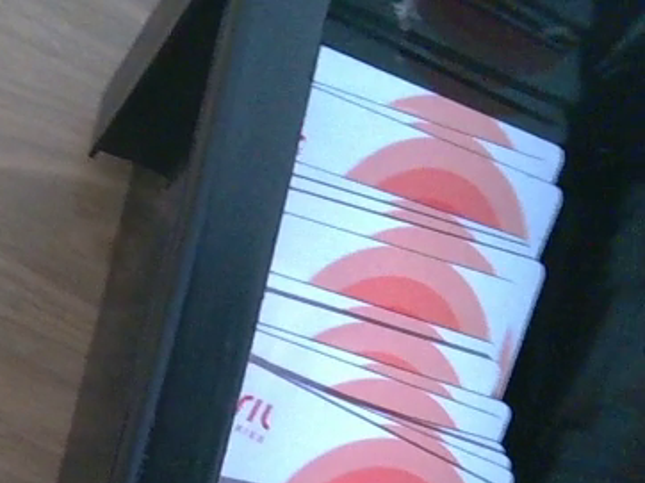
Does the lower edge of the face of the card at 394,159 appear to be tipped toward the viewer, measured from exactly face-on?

Yep

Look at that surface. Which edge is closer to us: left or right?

The left edge

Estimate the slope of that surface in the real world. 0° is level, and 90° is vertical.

0°

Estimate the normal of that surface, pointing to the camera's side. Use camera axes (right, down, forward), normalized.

x=0.53, y=-0.25, z=-0.81

